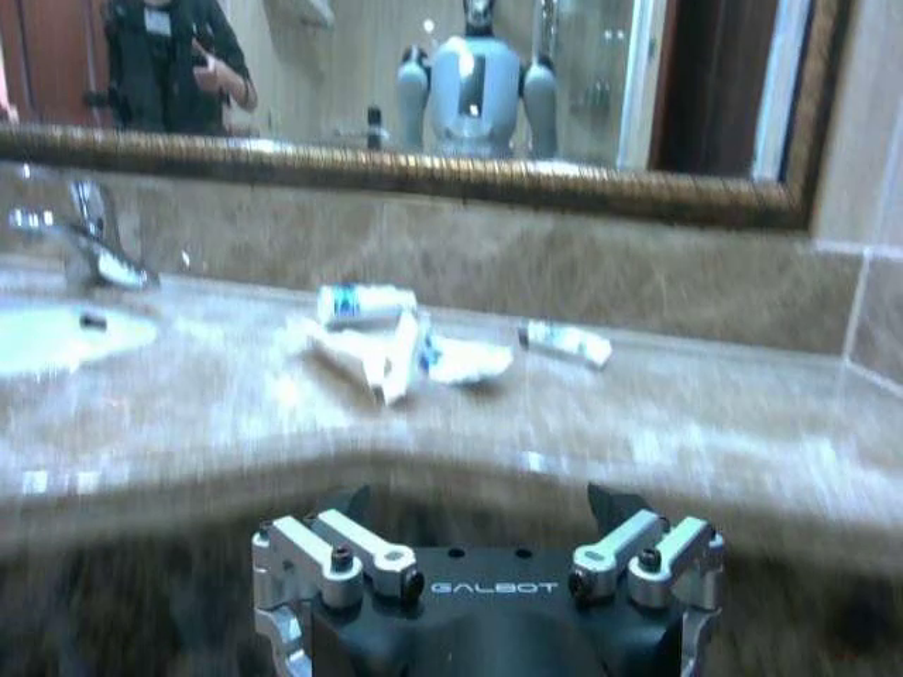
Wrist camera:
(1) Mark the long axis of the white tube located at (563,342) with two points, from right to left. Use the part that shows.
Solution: (611,354) and (518,331)
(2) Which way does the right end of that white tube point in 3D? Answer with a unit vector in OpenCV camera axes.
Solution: [0.82, 0.17, -0.54]
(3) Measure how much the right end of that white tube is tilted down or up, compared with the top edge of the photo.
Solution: down by 13°
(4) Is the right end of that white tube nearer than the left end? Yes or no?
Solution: yes
